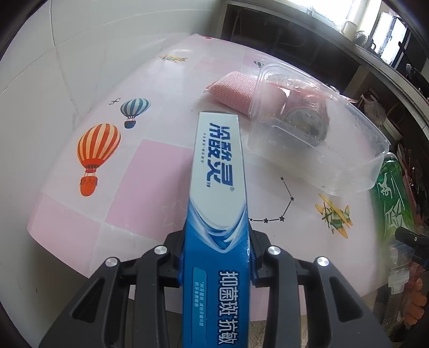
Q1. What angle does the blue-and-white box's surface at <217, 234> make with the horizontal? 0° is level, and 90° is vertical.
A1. 6 degrees

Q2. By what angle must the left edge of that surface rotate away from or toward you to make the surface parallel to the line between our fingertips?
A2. turn it 2 degrees away from me

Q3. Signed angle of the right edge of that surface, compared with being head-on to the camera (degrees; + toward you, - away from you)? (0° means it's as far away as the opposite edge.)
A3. -4

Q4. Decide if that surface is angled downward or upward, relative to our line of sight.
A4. upward

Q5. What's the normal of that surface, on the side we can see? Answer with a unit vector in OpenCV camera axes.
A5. x=0.06, y=-0.55, z=-0.84

